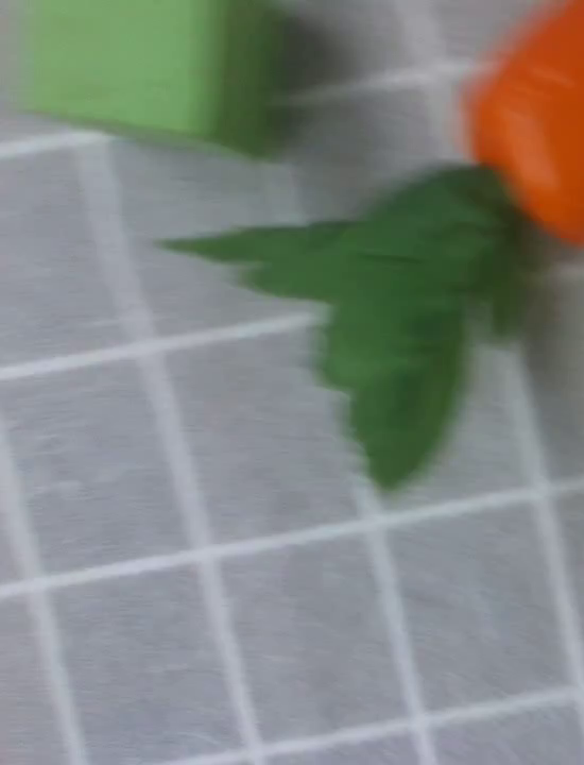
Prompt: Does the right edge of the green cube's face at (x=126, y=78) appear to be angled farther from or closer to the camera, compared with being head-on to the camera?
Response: Closer

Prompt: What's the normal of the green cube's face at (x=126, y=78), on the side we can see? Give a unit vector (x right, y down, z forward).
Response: x=-0.32, y=0.06, z=-0.95

